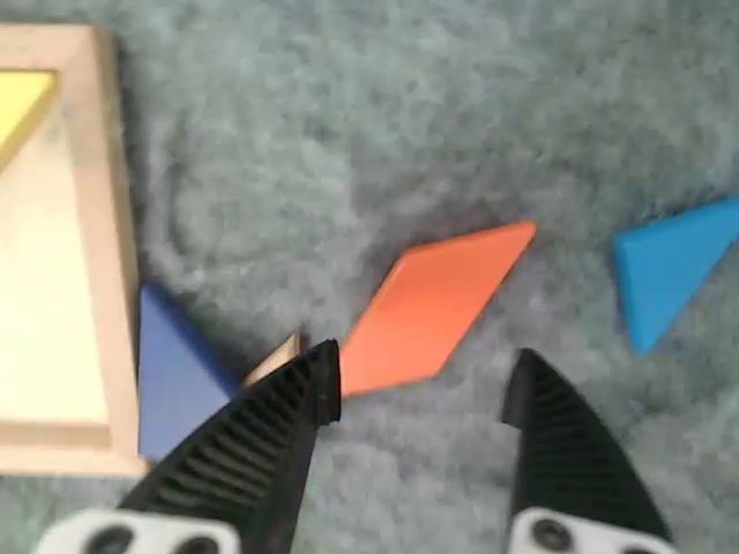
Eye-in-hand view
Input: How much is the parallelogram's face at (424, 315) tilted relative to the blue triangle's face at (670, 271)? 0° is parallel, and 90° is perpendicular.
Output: 2 degrees
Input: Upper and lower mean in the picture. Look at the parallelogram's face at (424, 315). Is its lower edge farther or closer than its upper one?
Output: Farther
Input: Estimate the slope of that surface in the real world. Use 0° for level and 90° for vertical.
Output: 3 degrees
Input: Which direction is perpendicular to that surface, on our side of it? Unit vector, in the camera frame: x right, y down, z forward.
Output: [0.00, 0.35, -0.94]
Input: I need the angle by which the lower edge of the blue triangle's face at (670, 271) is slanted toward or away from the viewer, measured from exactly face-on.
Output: Away by 20 degrees
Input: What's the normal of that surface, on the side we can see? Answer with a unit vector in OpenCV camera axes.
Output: [-0.01, 0.31, -0.95]
